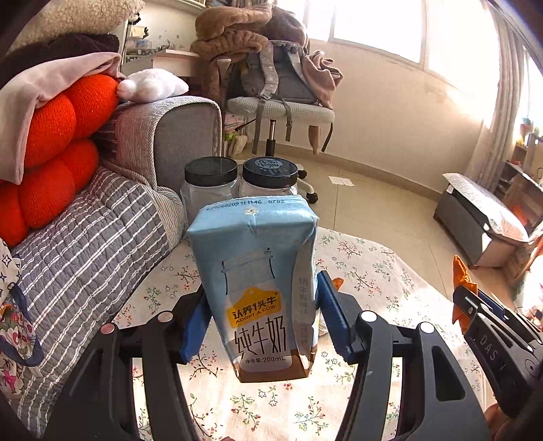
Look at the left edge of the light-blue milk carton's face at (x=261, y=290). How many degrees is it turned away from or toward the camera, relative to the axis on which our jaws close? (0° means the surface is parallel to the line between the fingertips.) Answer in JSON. {"direction": "toward", "degrees": 6}
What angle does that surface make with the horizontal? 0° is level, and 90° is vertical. 67°
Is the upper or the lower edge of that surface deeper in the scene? the lower edge
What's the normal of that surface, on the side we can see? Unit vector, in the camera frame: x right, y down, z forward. (0.13, 0.23, -0.96)
